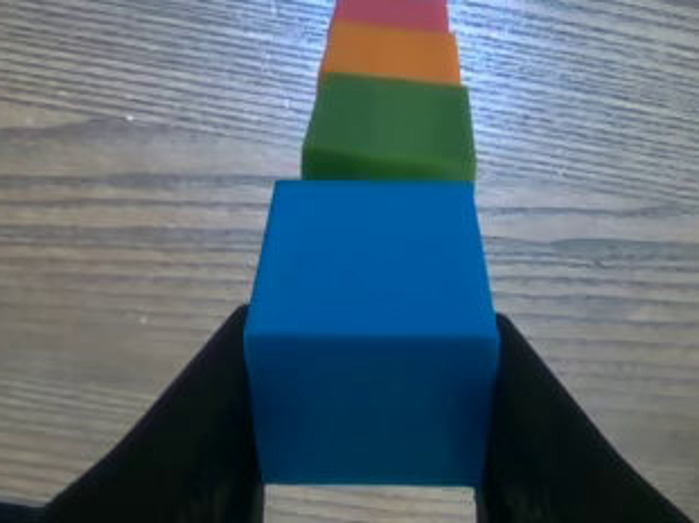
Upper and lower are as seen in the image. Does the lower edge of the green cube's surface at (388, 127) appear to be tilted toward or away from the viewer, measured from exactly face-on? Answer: toward the viewer
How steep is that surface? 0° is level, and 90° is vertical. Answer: 84 degrees
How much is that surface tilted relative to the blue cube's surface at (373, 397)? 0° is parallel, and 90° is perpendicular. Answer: 81 degrees
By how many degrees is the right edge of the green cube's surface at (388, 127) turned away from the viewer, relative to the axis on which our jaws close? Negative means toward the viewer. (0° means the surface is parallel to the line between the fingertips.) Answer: 6
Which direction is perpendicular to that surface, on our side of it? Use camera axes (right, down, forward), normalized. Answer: [0.04, -0.71, -0.70]
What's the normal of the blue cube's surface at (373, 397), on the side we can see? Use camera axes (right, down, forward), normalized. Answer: [-0.06, 0.58, -0.81]
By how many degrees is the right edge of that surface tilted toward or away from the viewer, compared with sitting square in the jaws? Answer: 2 degrees away from the viewer
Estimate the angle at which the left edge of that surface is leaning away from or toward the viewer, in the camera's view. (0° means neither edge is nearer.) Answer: 3 degrees away from the viewer
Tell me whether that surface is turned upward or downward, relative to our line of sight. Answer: downward
